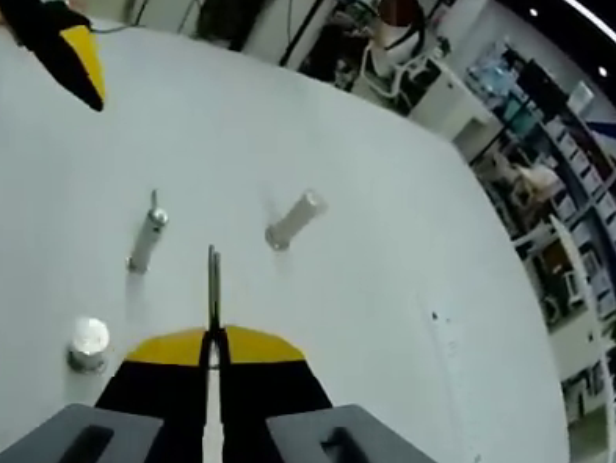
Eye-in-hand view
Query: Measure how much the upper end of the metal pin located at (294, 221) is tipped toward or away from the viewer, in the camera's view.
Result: toward the viewer by 39 degrees
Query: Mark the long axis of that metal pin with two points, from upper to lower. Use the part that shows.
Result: (318, 196) and (270, 245)
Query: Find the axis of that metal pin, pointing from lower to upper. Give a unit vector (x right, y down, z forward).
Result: (0.58, -0.53, -0.61)
